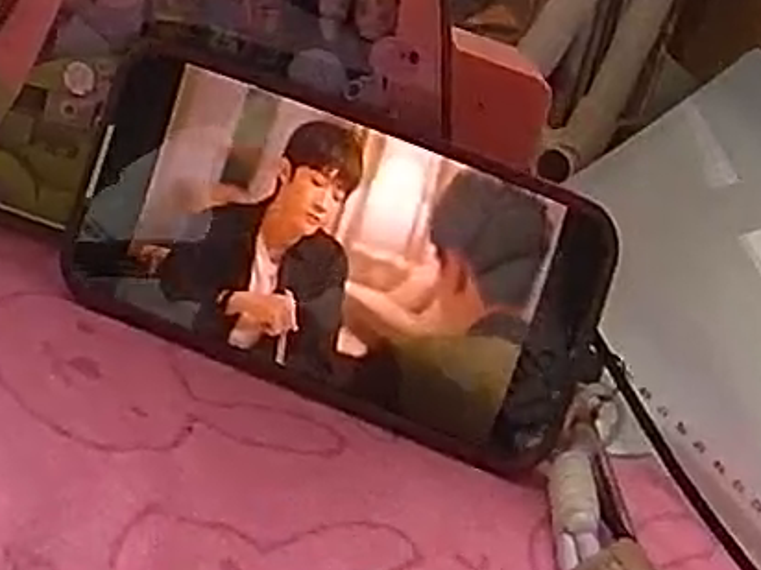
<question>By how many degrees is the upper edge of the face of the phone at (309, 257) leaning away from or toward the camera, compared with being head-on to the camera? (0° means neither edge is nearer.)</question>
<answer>Toward by 1°.</answer>
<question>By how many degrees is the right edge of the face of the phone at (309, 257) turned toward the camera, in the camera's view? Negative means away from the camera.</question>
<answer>-2</answer>
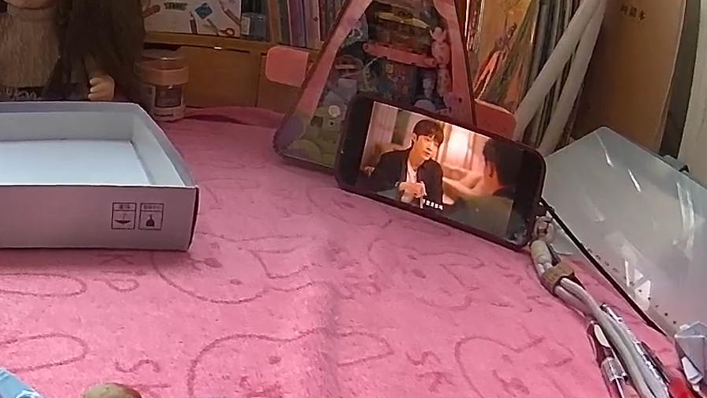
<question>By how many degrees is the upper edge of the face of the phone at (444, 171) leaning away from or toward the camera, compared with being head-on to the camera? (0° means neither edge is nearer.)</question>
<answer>Away by 8°.</answer>
